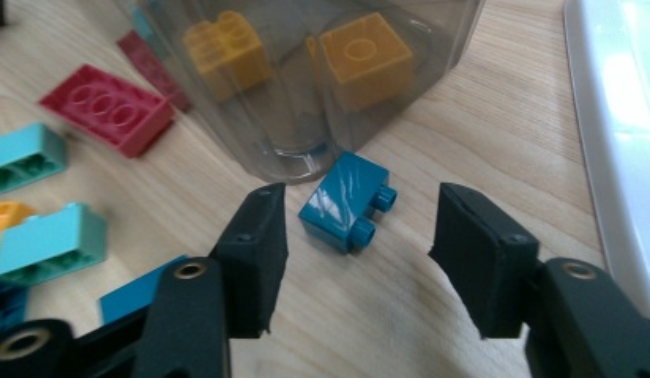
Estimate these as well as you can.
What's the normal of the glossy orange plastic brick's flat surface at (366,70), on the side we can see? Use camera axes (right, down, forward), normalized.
[0.64, 0.65, -0.41]
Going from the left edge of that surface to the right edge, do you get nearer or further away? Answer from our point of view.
further away
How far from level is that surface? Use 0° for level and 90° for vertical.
87 degrees
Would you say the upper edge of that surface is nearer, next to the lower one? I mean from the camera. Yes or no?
yes
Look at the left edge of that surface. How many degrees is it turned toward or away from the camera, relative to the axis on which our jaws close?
toward by 41 degrees
